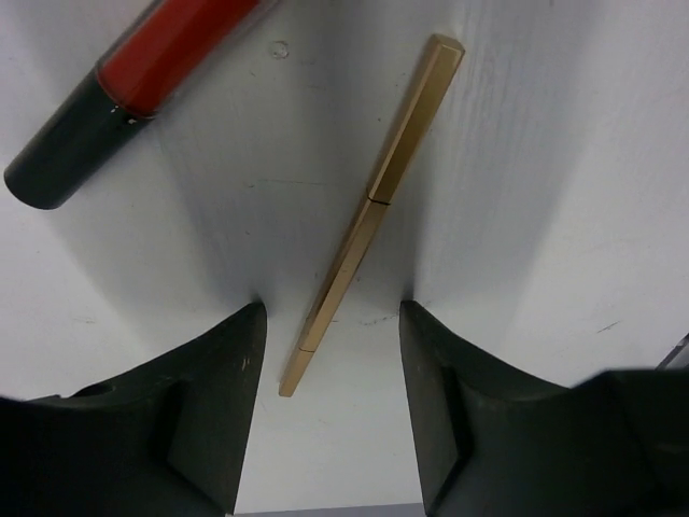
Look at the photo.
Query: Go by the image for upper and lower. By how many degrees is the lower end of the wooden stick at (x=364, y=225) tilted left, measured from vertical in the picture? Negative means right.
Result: 25
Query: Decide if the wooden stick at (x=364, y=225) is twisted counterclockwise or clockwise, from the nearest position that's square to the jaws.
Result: Clockwise
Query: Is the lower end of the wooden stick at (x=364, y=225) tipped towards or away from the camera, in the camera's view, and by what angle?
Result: 46° away
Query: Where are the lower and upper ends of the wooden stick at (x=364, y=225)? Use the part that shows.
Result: (x=282, y=396) and (x=452, y=38)
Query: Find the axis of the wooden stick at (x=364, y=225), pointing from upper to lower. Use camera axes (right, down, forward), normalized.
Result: x=-0.31, y=0.68, z=0.67
